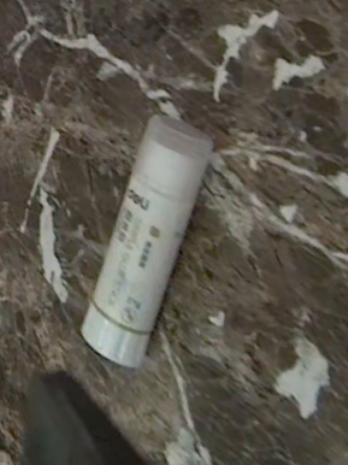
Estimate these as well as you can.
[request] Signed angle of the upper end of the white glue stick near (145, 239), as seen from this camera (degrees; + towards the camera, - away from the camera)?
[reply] 17
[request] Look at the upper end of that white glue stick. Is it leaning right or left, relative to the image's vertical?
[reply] right
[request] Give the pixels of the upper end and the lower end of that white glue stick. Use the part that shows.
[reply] (183, 126) and (106, 357)
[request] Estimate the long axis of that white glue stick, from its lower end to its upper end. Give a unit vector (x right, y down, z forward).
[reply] (0.37, -0.89, -0.28)
